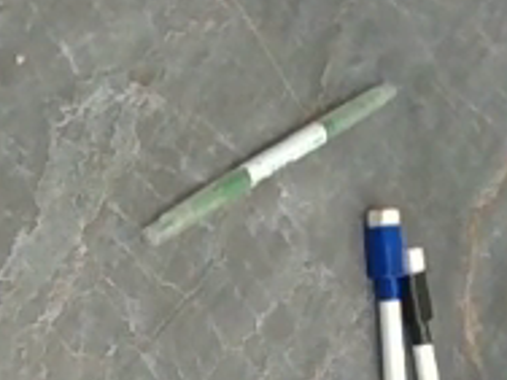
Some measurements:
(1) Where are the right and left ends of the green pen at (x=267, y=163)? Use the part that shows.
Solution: (x=393, y=87) and (x=145, y=238)
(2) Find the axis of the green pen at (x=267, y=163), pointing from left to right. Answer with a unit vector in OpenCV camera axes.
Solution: [0.65, -0.40, 0.64]
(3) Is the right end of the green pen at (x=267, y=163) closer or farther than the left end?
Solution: farther
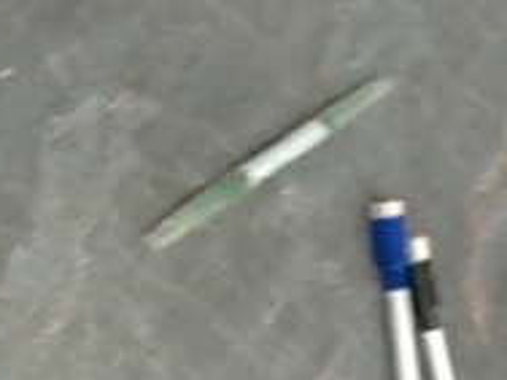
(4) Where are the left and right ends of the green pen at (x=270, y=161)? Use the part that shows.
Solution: (x=149, y=244) and (x=392, y=79)
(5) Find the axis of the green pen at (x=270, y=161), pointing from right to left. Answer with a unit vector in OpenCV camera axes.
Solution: [-0.65, 0.45, -0.61]
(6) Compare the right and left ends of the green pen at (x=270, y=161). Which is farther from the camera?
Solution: right
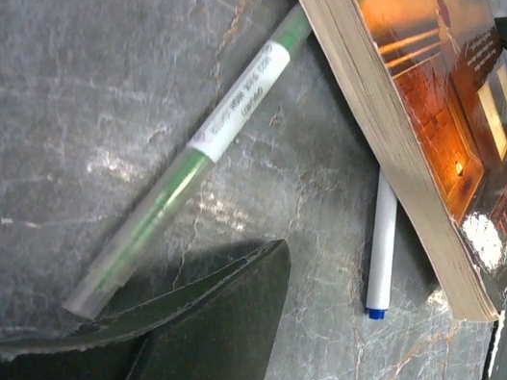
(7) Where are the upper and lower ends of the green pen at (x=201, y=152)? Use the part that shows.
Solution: (x=308, y=14) and (x=76, y=314)
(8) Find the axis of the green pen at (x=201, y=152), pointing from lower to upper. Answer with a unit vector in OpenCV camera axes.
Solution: [0.52, -0.82, 0.24]
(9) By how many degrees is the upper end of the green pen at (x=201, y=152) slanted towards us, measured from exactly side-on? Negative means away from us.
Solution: -16
